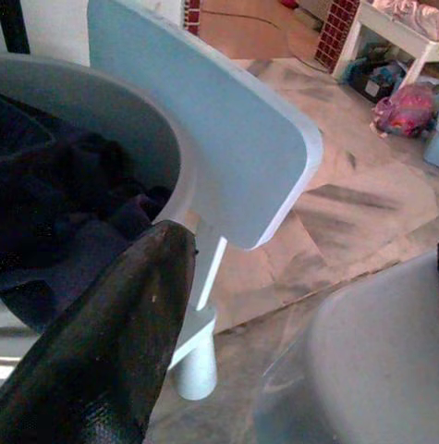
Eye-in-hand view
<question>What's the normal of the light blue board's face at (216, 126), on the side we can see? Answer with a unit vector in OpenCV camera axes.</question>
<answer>[-0.69, 0.32, -0.65]</answer>
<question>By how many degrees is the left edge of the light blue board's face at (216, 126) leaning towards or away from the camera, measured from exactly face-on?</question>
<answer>Away from the camera by 45 deg.</answer>
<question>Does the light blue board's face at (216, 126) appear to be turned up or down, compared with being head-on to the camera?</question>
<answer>Down.</answer>
